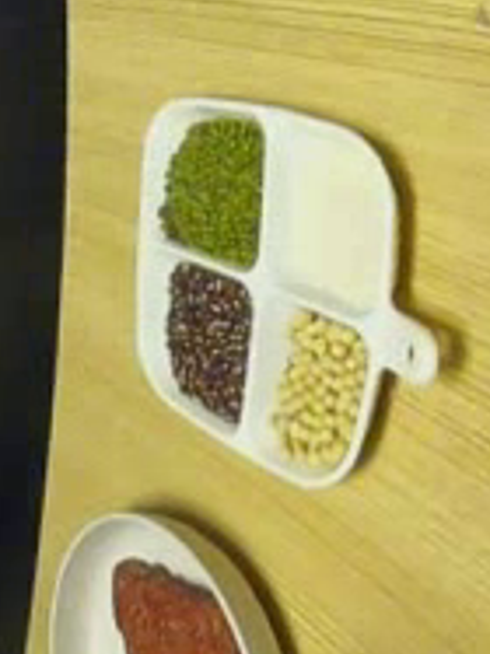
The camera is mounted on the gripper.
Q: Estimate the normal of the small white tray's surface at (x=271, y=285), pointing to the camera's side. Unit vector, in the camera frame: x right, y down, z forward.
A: (-0.78, 0.11, -0.61)
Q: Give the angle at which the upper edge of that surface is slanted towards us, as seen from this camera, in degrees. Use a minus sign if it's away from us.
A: 8
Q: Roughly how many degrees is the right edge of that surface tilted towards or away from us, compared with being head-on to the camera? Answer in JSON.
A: {"direction": "towards", "degrees": 51}
